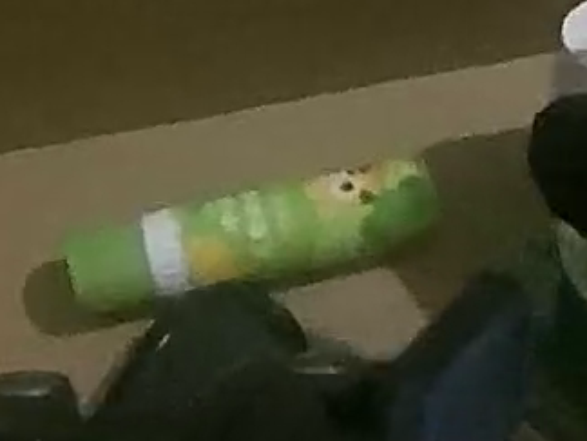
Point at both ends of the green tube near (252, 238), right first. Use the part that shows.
(438, 196) and (67, 277)
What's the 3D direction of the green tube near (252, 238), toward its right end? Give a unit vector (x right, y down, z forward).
(0.97, -0.22, 0.08)
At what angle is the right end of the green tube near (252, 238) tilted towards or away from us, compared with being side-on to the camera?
away by 3°
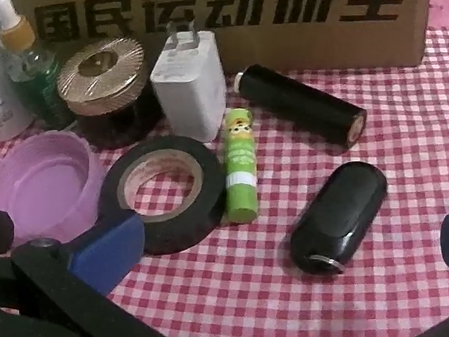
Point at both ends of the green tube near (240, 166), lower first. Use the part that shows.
(243, 223) and (238, 108)
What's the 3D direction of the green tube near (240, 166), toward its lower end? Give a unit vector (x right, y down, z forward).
(0.01, 0.81, -0.58)
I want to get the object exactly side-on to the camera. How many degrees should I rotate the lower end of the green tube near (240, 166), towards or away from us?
turn it away from us by 36°
